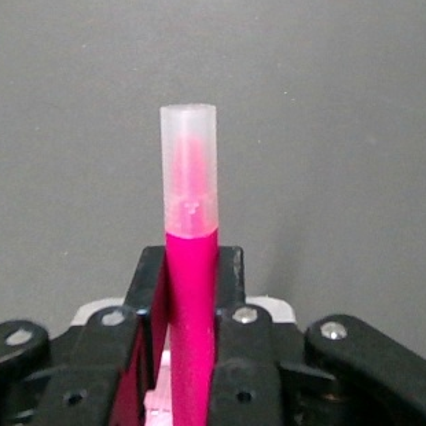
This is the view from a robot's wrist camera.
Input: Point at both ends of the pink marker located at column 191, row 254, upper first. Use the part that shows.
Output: column 189, row 105 and column 193, row 425
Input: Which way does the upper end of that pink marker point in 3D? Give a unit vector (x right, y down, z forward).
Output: [-0.02, -0.98, -0.20]
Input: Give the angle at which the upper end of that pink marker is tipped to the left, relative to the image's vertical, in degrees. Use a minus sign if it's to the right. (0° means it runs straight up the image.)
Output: 1
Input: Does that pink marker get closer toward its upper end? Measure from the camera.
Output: Yes.
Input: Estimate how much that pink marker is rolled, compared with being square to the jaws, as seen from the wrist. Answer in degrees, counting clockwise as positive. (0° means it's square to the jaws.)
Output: 0
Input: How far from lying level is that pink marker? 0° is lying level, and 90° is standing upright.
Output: 38°.
